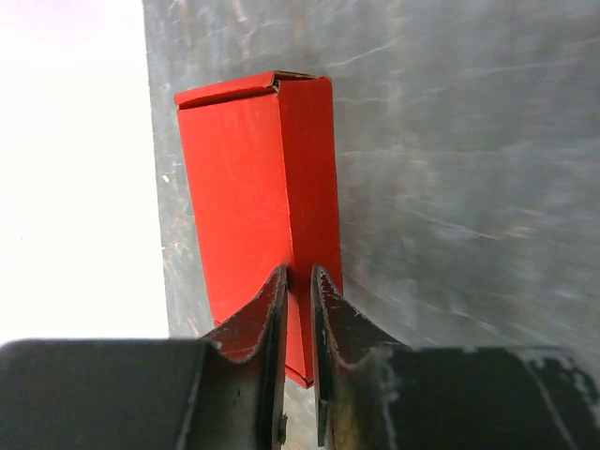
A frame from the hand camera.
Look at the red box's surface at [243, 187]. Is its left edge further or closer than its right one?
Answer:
Further.
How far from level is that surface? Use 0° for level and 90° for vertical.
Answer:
1 deg.
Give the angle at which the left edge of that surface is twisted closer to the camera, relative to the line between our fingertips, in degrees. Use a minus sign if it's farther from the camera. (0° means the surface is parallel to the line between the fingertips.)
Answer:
-49
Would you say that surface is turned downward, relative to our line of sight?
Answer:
Yes.
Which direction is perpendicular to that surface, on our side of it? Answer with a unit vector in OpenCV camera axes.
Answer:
x=-0.76, y=0.28, z=-0.59
